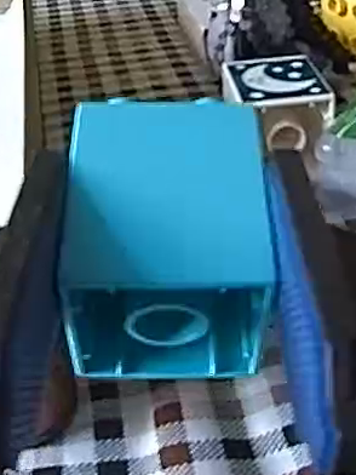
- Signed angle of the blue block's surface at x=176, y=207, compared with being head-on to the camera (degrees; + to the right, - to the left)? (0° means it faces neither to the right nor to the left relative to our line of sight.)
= 1
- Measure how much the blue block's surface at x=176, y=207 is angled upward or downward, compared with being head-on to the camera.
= 37 degrees upward.
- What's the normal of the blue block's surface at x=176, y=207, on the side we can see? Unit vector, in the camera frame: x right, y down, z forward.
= [0.01, -0.57, -0.82]
